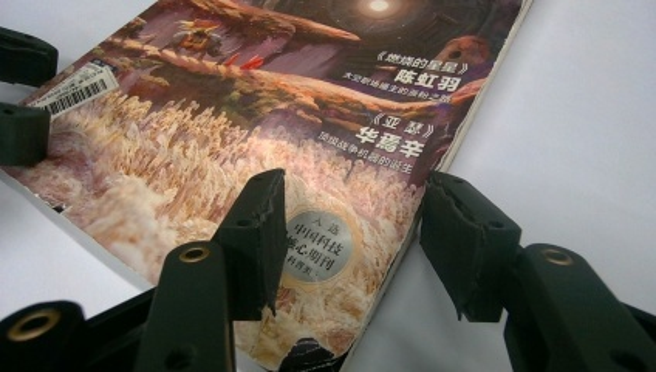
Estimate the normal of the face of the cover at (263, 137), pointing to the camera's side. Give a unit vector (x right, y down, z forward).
x=-0.13, y=-0.50, z=-0.86
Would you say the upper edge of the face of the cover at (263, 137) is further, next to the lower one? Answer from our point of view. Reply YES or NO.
YES
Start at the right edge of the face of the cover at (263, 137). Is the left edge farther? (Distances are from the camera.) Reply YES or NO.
YES
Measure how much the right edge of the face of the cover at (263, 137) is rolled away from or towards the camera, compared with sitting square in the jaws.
Towards the camera by 8 degrees.
